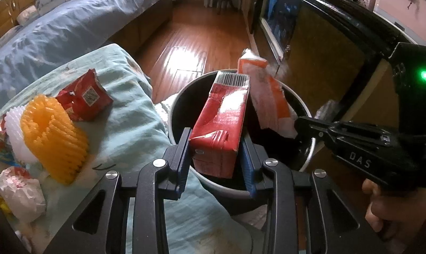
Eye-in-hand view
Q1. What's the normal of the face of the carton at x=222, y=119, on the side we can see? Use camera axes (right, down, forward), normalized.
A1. [-0.05, -0.65, -0.76]

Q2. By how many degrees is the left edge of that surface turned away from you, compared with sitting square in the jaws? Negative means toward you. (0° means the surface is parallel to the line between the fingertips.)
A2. 3

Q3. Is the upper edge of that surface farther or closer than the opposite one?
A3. Farther.

